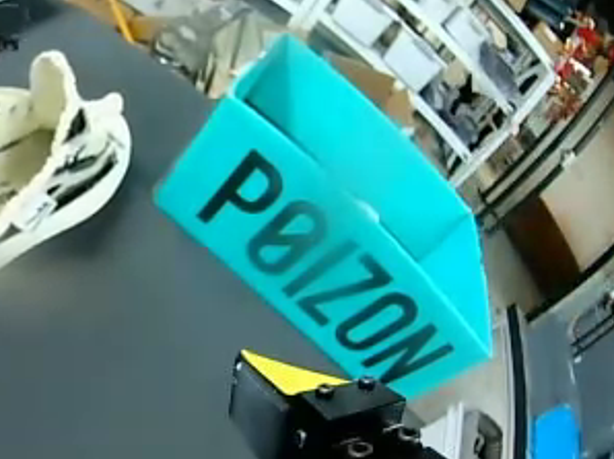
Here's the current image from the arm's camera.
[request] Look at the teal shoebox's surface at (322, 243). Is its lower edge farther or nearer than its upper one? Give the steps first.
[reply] Normal (right, down, forward): x=-0.20, y=0.53, z=-0.82
Result: farther
